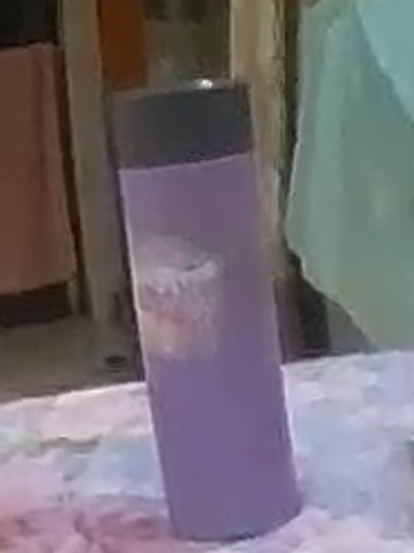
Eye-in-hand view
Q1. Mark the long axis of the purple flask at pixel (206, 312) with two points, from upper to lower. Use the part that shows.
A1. (183, 83) and (240, 540)

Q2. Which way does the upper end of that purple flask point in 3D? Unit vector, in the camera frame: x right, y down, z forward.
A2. [-0.13, -0.98, -0.13]

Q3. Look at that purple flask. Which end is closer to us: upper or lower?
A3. the upper end

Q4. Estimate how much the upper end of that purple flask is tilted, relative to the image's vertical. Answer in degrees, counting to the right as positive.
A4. -7

